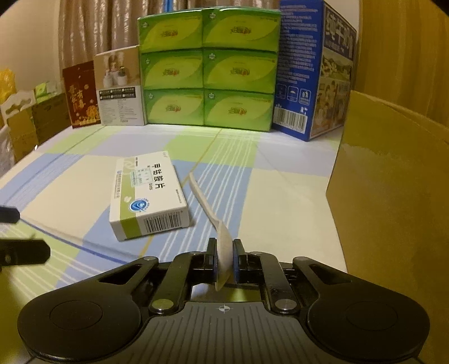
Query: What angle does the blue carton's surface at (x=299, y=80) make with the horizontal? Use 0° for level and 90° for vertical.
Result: 89°
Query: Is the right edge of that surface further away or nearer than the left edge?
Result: Nearer
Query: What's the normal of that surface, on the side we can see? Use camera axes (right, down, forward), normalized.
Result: x=-0.73, y=0.36, z=-0.58
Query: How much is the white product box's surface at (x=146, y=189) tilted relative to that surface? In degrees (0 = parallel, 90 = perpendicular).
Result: 89°
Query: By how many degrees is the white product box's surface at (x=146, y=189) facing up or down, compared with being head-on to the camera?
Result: 55° up
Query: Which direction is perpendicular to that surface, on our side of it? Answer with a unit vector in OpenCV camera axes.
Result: x=0.03, y=-0.82, z=-0.57
